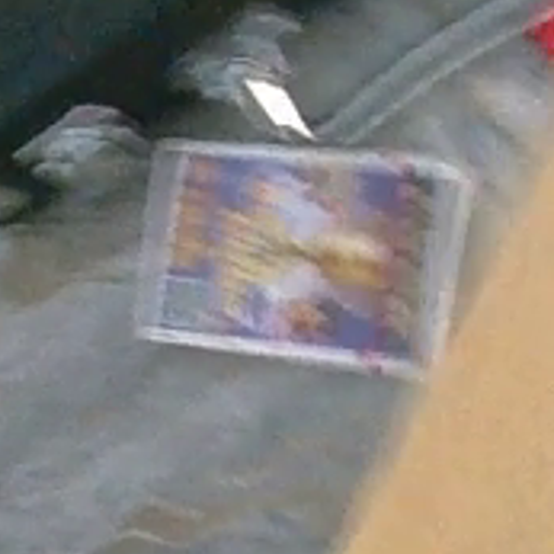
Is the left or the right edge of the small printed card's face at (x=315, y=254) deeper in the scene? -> left
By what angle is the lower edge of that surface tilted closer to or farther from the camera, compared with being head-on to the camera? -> 10° closer
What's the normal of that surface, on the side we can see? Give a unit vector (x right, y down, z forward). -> [-0.29, -0.15, -0.95]
